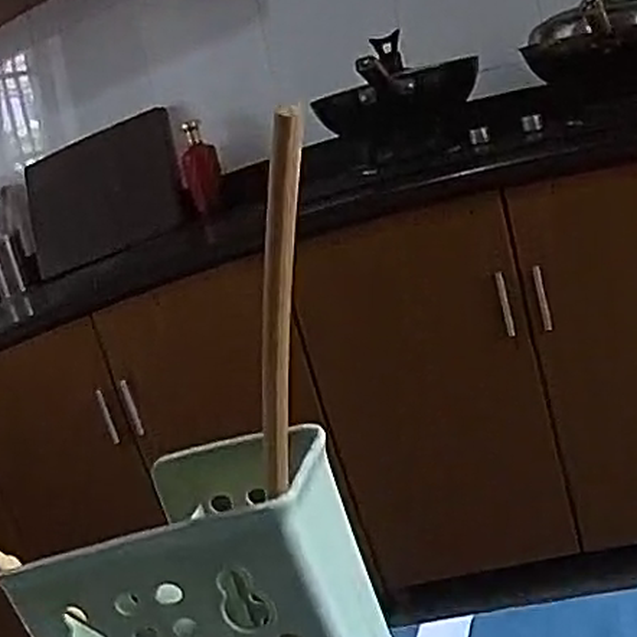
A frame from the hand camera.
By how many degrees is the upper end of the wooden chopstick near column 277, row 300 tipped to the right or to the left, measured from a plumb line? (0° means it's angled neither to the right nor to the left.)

right by 16°

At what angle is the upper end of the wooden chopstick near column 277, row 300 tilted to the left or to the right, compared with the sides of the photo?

right by 2°

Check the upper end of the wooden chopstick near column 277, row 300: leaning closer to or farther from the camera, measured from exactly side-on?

closer

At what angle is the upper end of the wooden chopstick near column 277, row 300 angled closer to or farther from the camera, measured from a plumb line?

closer by 26°

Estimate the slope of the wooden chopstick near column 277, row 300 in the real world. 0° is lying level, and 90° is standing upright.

60°

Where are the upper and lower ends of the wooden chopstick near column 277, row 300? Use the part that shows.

column 292, row 104 and column 277, row 498

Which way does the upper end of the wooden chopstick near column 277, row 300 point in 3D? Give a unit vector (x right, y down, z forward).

[0.03, -0.83, -0.56]

